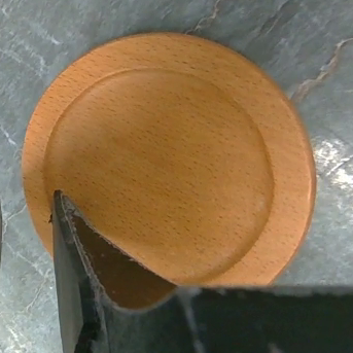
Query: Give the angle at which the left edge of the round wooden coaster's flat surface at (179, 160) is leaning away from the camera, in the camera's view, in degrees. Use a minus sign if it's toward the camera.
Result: 10
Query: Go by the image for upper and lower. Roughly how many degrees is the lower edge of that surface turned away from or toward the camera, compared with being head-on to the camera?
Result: Away by 6°.
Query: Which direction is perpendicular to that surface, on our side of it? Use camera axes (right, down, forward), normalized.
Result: x=-0.18, y=0.14, z=-0.97
